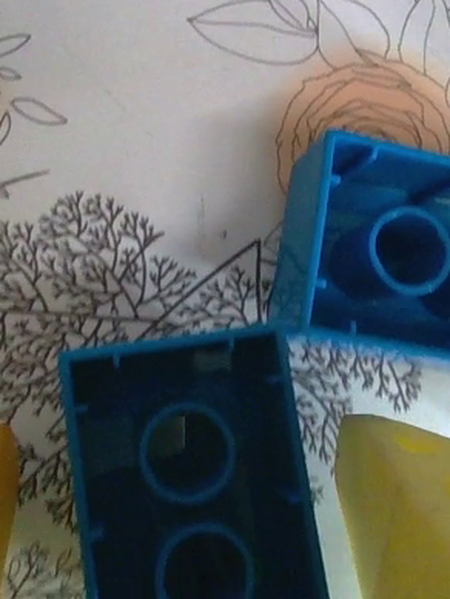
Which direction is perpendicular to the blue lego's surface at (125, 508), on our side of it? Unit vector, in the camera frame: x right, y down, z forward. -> (0.21, -0.08, -0.97)
